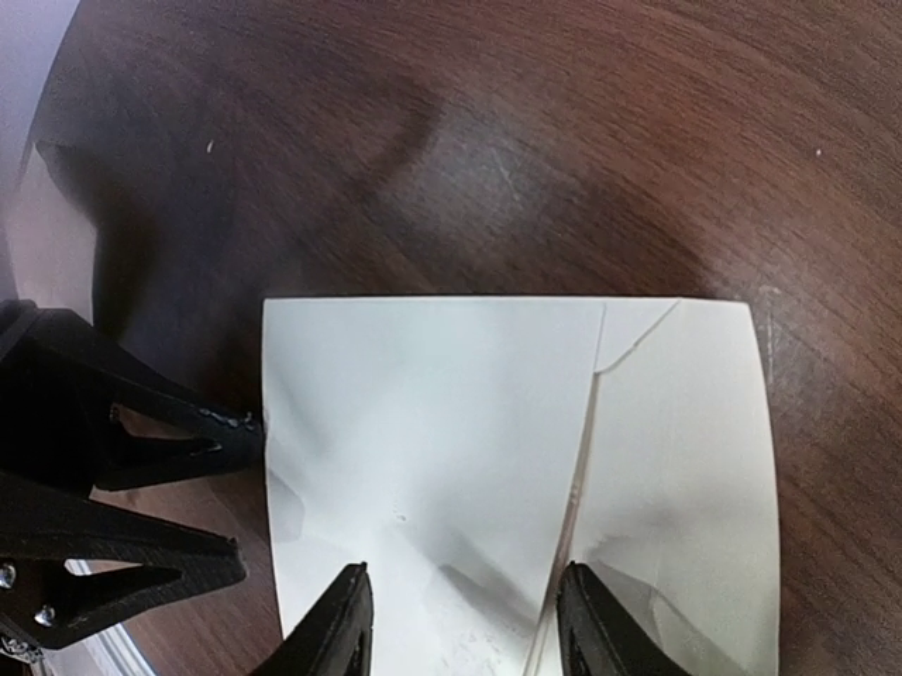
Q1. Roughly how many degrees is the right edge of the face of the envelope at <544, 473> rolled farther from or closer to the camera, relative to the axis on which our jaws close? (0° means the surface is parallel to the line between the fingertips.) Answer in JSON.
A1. {"direction": "closer", "degrees": 25}

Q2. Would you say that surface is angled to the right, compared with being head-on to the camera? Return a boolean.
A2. false

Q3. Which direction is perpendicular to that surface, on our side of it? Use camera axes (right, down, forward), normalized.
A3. (-0.44, 0.02, -0.90)

